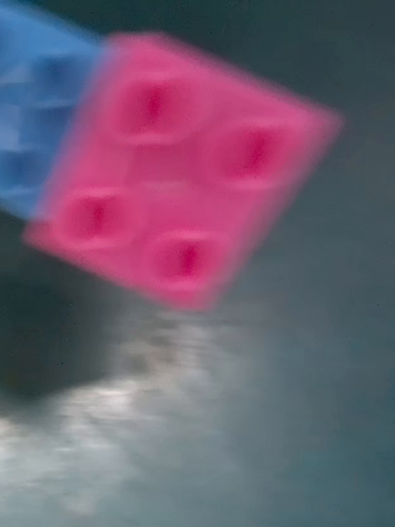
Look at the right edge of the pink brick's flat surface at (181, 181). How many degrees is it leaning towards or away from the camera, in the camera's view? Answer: away from the camera by 13 degrees
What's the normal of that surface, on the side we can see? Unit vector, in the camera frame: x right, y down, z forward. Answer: [0.25, 0.22, -0.94]
